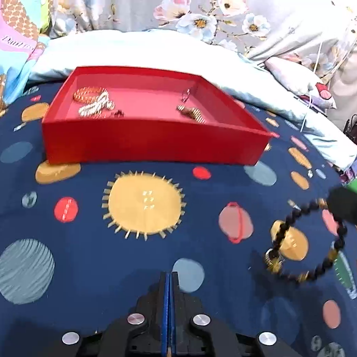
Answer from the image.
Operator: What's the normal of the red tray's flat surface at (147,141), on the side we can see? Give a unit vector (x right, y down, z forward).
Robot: (0.26, 0.70, -0.67)
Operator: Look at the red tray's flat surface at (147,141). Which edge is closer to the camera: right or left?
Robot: left
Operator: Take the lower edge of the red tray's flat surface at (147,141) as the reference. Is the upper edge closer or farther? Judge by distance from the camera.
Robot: closer
